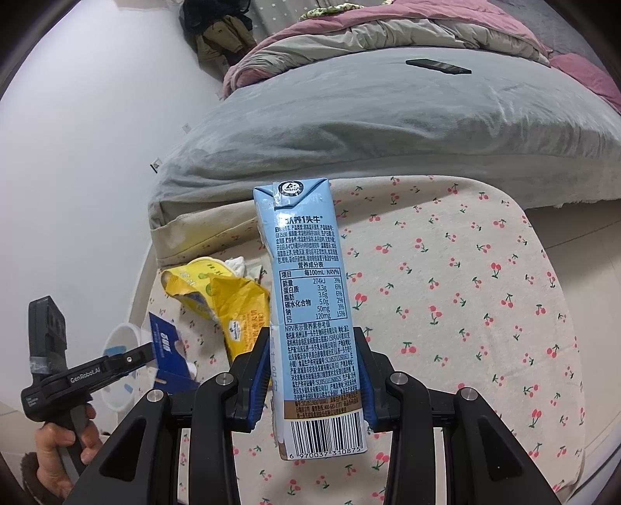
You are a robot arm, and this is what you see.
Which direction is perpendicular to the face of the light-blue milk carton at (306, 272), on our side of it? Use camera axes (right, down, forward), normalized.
[0.12, -0.34, -0.93]
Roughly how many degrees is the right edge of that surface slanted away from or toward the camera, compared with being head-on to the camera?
6° away
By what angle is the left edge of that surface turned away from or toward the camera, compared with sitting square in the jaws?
7° toward
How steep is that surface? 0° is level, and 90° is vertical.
30°
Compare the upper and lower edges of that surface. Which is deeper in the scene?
upper
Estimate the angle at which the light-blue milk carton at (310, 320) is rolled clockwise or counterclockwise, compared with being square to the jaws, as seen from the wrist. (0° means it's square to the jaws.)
7° counterclockwise
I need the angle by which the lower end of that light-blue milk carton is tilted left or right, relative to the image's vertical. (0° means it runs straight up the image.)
6° right
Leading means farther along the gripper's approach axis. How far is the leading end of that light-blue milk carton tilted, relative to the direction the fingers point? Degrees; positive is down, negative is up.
-59
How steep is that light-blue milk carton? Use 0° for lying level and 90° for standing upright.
15°
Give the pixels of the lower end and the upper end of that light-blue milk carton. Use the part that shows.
(326, 459) and (295, 180)
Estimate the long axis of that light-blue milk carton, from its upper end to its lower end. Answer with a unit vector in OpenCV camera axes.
[0.11, 0.93, -0.36]
